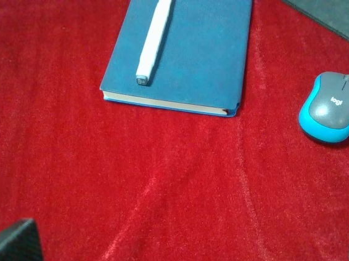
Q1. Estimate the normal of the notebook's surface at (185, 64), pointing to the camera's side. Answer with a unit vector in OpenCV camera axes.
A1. [0.01, -0.53, -0.85]

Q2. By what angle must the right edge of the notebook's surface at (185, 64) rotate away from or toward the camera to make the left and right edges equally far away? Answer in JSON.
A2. {"turn": "toward", "degrees": 2}

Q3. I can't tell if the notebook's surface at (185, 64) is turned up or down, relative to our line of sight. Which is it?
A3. Up.

